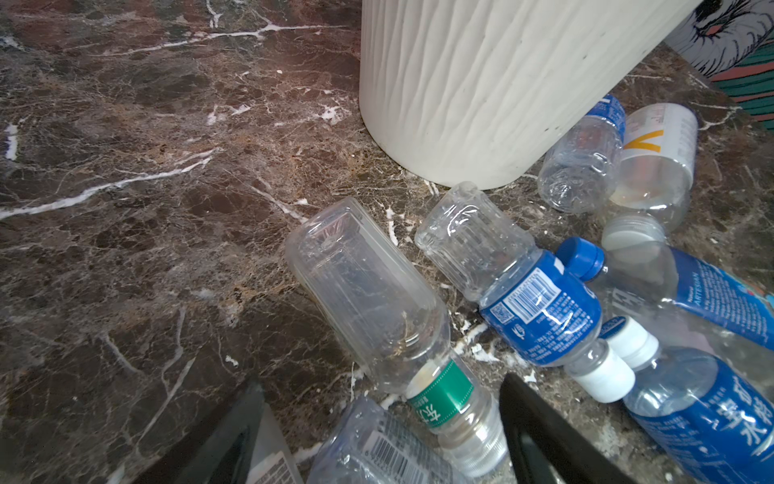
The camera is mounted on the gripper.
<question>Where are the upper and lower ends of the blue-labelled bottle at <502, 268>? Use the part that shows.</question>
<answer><438, 201> and <583, 352></answer>
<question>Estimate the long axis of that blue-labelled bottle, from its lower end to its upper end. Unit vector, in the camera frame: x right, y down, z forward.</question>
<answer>x=-0.64, y=-0.72, z=0.27</answer>
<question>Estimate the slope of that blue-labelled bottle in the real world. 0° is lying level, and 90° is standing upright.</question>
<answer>2 degrees</answer>
